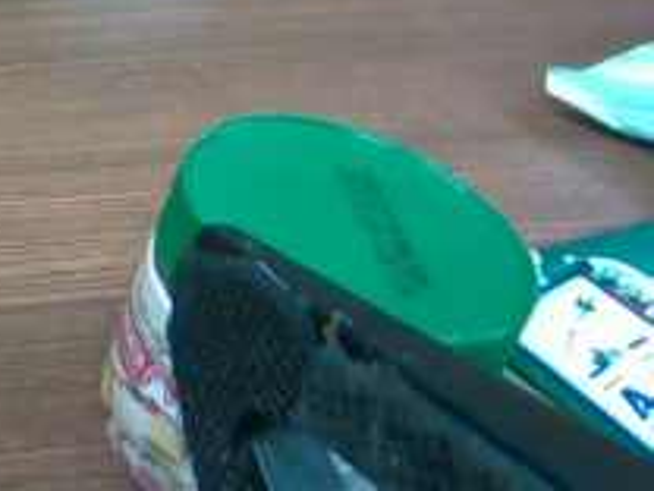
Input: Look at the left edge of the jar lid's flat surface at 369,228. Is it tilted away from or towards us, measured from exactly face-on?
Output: Towards
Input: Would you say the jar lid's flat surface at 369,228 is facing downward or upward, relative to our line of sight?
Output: Up
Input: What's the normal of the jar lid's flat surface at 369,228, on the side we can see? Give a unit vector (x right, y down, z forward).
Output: (0.33, -0.69, -0.65)
